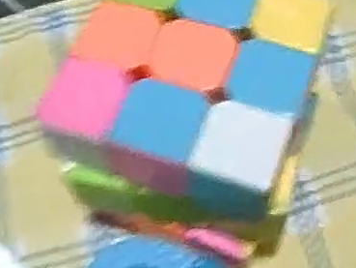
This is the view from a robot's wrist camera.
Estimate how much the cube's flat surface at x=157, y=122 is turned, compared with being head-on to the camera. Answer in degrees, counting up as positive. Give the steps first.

Normal (right, down, forward): x=-0.09, y=-0.47, z=-0.88
Result: 30

